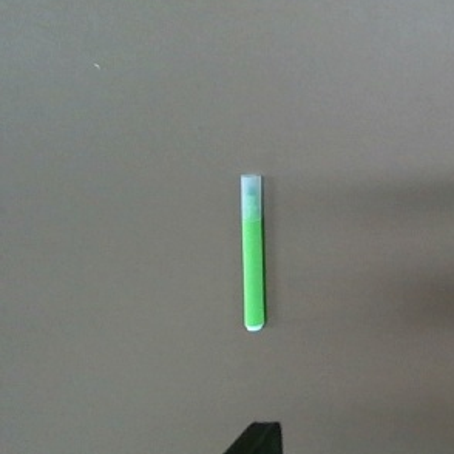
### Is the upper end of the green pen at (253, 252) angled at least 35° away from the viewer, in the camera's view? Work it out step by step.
Ends: upper (251, 175); lower (255, 331)
Axis, lower to upper (right, down, forward): (-0.04, -0.98, -0.21)
Result: No

